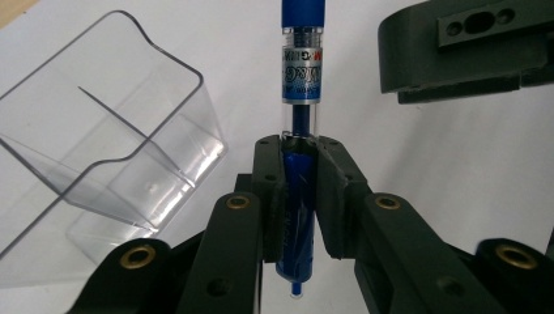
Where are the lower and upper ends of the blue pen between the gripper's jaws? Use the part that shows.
(297, 297) and (304, 0)

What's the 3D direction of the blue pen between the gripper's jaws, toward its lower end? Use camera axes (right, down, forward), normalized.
x=-0.01, y=0.99, z=0.17

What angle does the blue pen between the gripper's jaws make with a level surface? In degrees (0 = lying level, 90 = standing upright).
31 degrees

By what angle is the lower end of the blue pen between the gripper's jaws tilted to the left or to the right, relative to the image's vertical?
1 degree to the left

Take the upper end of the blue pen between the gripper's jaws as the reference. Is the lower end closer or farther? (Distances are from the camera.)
farther

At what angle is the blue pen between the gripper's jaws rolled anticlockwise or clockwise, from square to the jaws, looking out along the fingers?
0 degrees

